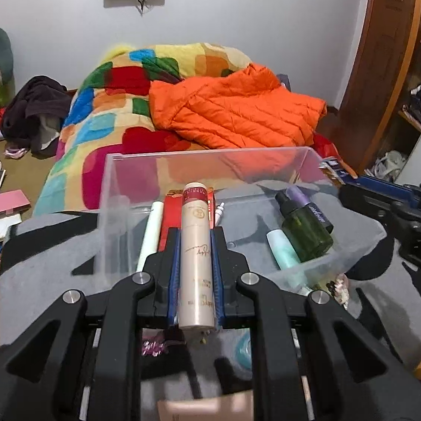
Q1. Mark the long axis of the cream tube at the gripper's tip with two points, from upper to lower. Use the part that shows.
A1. column 196, row 182 and column 194, row 331

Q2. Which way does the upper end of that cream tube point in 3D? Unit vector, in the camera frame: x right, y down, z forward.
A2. (-0.04, -0.69, 0.72)

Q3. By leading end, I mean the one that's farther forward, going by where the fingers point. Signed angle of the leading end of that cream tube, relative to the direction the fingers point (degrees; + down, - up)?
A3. -20

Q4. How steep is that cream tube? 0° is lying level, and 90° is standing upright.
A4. 1°

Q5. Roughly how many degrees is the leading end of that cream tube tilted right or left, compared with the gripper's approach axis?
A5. Right by 1°

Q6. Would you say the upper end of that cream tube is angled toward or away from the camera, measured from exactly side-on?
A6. Away from the camera

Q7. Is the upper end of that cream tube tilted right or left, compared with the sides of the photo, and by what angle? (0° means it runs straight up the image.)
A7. Right by 1°

